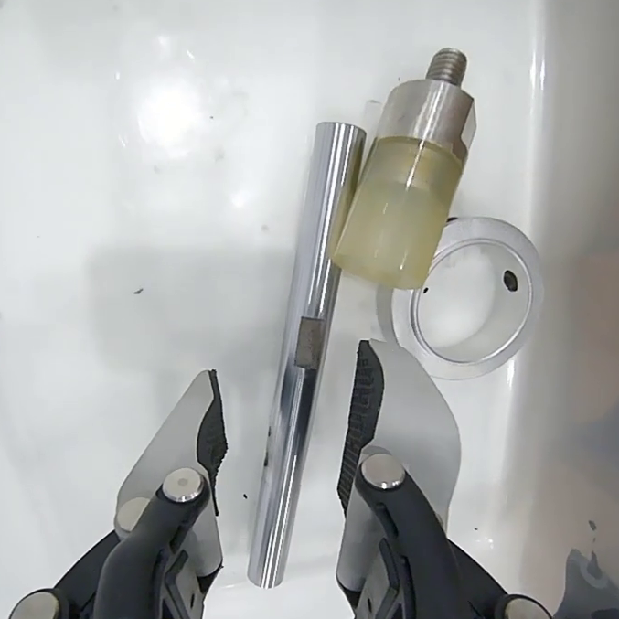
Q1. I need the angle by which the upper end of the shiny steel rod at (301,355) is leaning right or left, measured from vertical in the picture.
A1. 10° right

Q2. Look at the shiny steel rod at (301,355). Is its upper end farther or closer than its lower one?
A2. closer

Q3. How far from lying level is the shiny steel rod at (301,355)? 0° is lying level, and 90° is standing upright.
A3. 1°

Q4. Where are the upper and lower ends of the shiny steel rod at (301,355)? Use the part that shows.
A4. (338,121) and (260,586)

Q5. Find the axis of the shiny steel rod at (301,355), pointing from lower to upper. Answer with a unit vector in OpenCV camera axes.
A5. x=0.16, y=-0.97, z=-0.15

